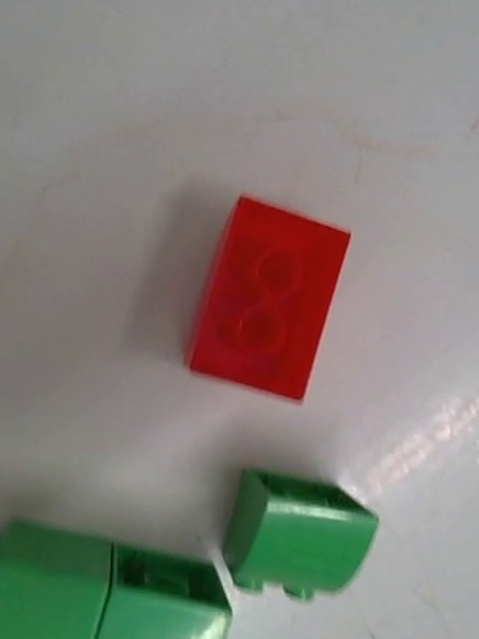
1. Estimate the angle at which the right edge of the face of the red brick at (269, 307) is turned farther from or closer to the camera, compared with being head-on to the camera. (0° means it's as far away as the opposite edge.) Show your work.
Normal (right, down, forward): (0.14, 0.08, -0.99)
Result: 11 degrees farther
